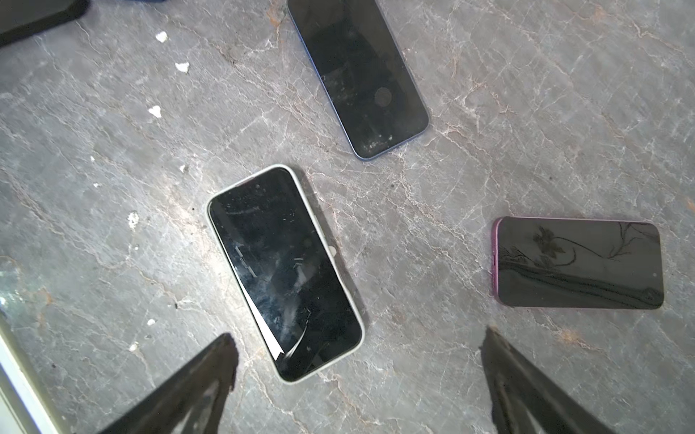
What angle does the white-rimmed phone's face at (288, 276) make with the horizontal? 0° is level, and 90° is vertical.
1 degree
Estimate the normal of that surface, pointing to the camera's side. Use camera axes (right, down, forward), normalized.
x=0.02, y=-0.02, z=-1.00
